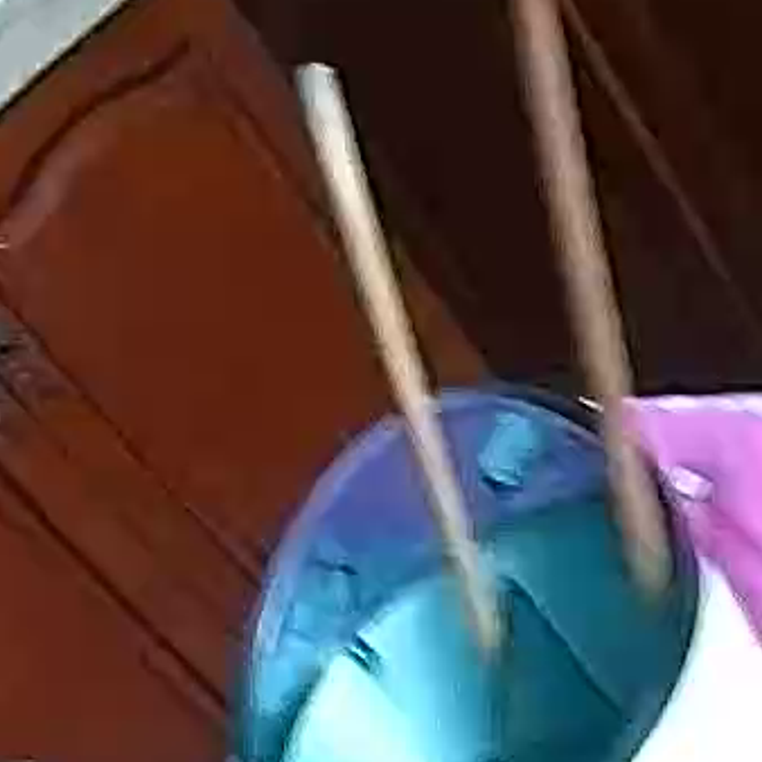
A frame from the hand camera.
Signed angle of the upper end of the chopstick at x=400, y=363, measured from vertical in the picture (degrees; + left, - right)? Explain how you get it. Ends: upper x=315, y=61; lower x=502, y=661
Result: 17
